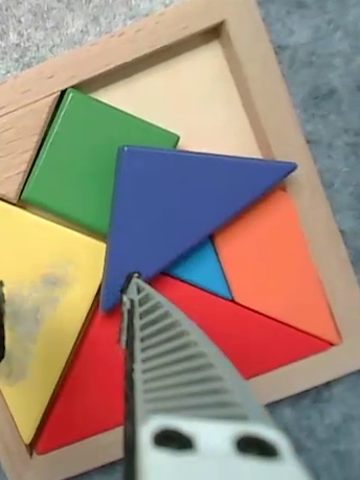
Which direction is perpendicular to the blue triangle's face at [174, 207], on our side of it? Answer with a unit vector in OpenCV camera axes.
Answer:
[0.24, 0.19, -0.95]
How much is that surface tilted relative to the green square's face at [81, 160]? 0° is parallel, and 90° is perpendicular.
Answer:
4°
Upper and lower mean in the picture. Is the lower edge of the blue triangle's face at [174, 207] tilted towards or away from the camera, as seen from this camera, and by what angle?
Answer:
away by 7°
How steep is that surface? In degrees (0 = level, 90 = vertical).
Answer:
4°
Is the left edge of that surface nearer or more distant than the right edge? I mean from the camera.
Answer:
nearer
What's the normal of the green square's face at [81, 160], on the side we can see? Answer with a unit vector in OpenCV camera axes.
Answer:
[0.25, 0.13, -0.96]
